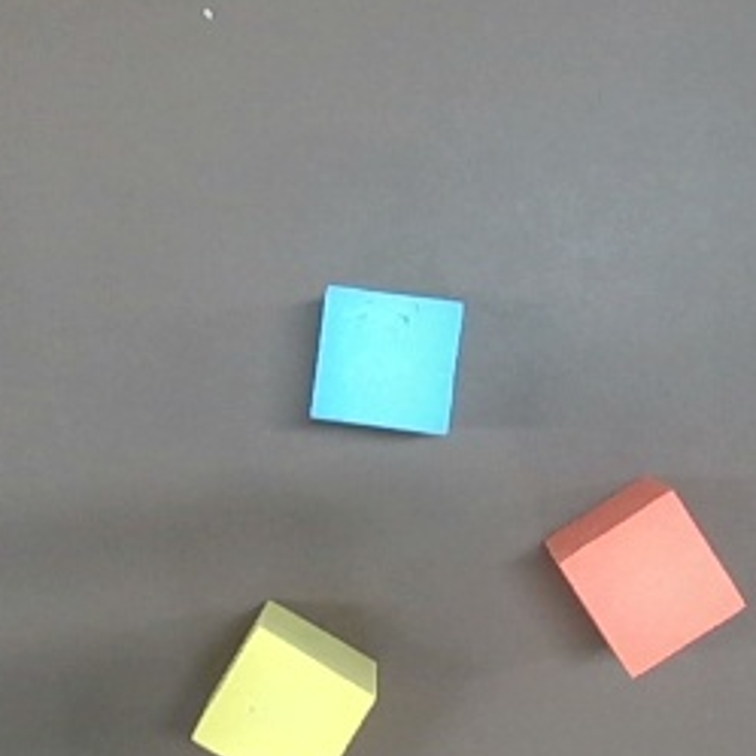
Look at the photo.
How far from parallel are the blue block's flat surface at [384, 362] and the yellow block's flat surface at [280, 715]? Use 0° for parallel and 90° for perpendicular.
3°
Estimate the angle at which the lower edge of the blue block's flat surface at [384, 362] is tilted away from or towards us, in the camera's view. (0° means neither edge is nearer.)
Towards by 2°
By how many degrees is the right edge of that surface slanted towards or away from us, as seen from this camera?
Away by 1°
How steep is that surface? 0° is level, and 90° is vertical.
2°
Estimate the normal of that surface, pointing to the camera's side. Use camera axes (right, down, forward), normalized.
x=0.02, y=-0.02, z=-1.00
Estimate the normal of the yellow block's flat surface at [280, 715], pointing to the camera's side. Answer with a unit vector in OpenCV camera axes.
x=-0.02, y=0.02, z=-1.00
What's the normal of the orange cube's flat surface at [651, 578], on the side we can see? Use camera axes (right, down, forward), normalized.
x=-0.13, y=0.05, z=-0.99
